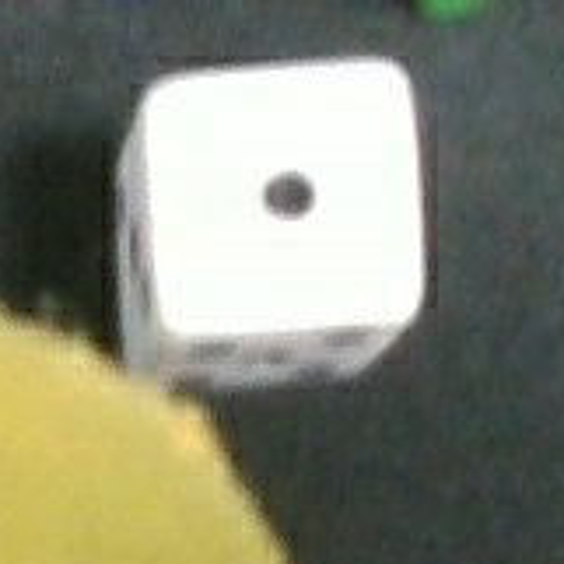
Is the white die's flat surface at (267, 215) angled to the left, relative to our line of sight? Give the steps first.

Normal (right, down, forward): (0.17, -0.26, -0.95)
Result: nope

